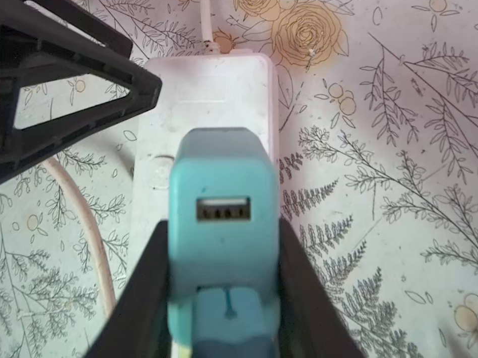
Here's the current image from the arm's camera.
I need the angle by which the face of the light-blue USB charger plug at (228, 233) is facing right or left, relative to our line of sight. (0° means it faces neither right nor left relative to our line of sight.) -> Right by 3°
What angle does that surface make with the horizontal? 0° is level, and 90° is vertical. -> 21°
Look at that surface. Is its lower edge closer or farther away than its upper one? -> Farther away
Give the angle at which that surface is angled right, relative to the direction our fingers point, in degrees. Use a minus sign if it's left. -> 2
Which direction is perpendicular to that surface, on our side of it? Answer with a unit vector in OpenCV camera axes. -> (0.08, 0.29, -0.95)
